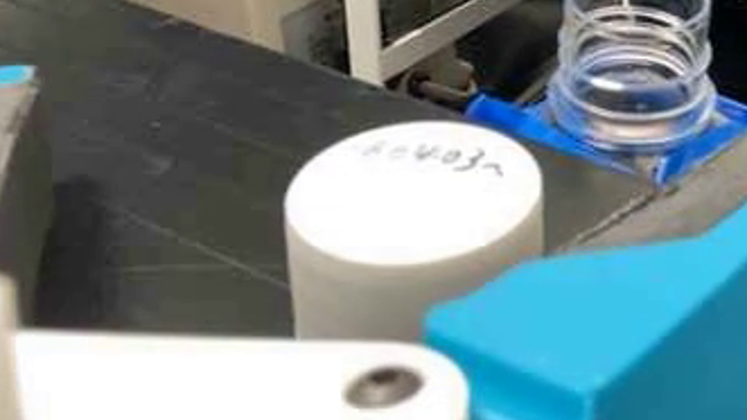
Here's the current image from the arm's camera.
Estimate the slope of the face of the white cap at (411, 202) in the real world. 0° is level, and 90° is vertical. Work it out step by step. Normal (right, down, forward): x=-0.07, y=-0.81, z=-0.58
Up: x=-0.67, y=0.49, z=-0.56
Result: 88 degrees
